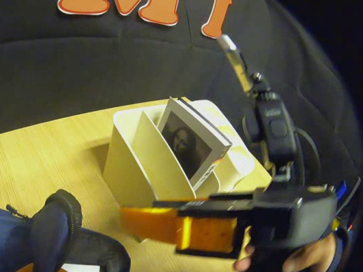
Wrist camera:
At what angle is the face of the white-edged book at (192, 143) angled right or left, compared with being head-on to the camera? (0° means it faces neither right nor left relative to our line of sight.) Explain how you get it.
Normal (right, down, forward): x=-0.66, y=0.13, z=-0.74
Result: 40 degrees left
